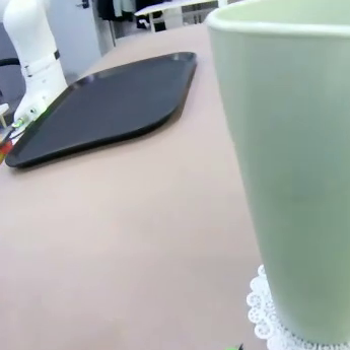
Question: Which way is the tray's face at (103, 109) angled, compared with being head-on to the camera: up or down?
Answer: Up

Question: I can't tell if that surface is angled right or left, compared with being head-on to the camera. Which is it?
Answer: Left

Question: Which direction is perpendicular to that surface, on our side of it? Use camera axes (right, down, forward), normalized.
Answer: [-0.25, -0.82, -0.51]

